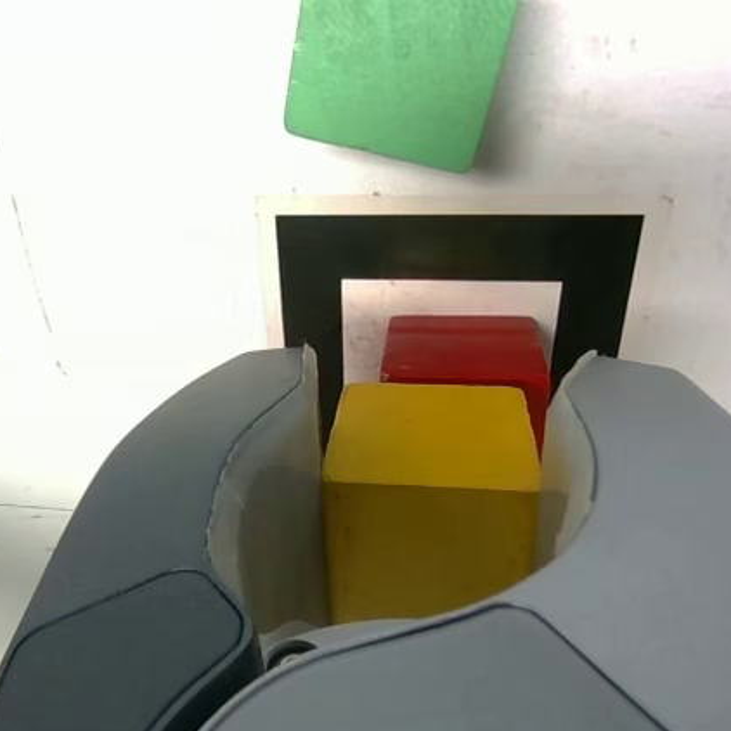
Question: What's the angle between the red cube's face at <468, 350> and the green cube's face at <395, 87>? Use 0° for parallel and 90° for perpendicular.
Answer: 89 deg

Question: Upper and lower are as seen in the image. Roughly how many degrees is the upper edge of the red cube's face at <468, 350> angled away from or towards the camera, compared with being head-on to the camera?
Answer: away from the camera by 67 deg

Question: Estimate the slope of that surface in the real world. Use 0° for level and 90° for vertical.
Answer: 89 deg

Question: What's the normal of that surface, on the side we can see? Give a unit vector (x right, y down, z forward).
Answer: (-0.01, -0.91, -0.42)

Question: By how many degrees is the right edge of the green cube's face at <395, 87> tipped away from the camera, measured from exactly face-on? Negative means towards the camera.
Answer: -3

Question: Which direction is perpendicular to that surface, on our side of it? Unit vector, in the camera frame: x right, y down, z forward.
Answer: (-0.09, 0.43, -0.90)

